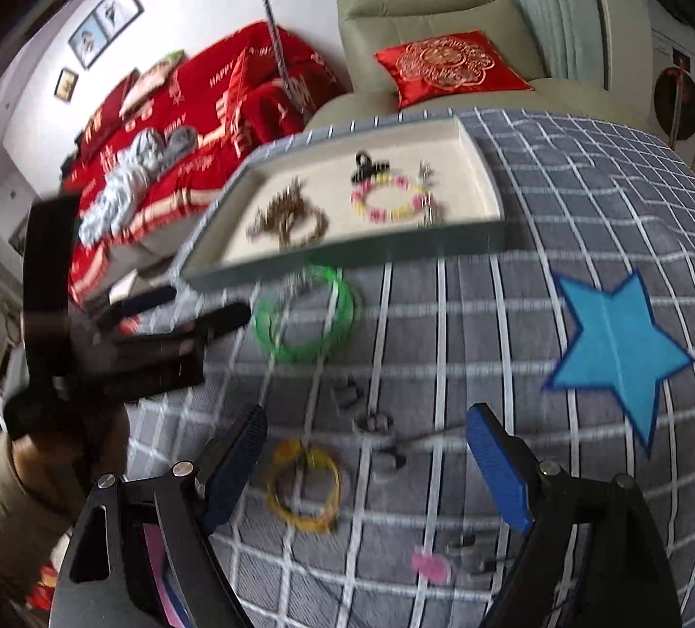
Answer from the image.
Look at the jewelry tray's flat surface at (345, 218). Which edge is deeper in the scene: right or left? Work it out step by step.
Normal (right, down, forward): [-0.32, -0.54, -0.78]
Result: The left edge.
